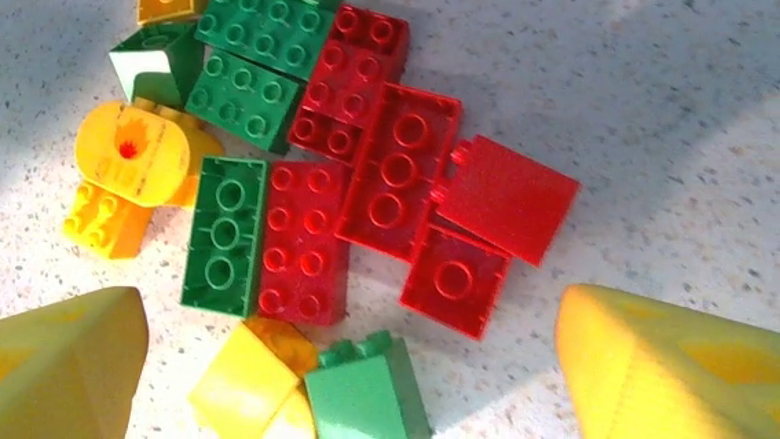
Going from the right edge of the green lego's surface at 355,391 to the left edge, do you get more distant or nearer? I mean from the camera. more distant
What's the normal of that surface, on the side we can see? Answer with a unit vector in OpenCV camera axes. (-0.21, 0.00, -0.98)
